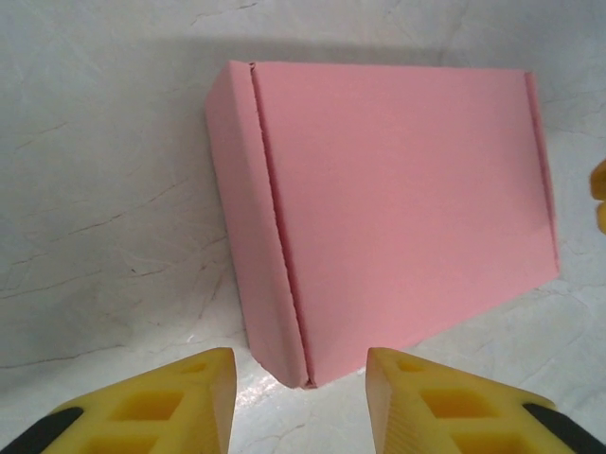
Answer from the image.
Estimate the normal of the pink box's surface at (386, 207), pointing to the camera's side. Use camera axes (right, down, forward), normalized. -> (0.47, -0.07, -0.88)
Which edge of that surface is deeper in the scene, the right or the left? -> the right edge
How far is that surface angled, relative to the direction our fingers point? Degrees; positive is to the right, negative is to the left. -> 31
